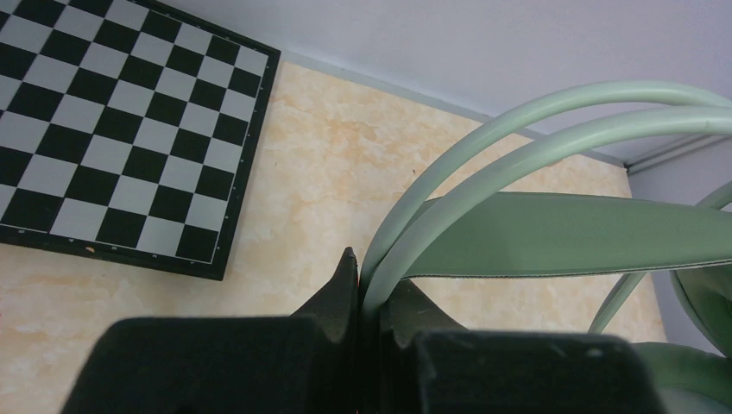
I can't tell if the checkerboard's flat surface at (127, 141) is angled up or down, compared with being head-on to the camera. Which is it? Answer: Up
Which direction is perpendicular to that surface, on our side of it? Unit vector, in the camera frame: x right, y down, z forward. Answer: (0.41, -0.30, -0.86)
